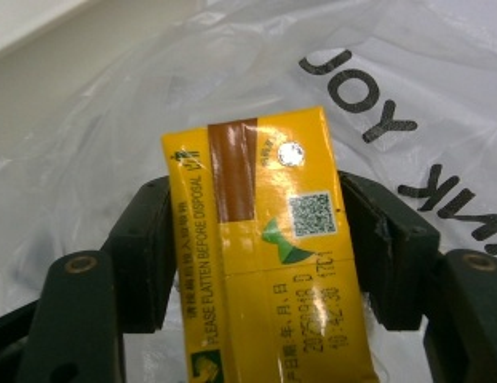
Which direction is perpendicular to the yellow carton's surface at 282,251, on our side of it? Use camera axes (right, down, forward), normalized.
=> (0.00, -0.17, -0.98)
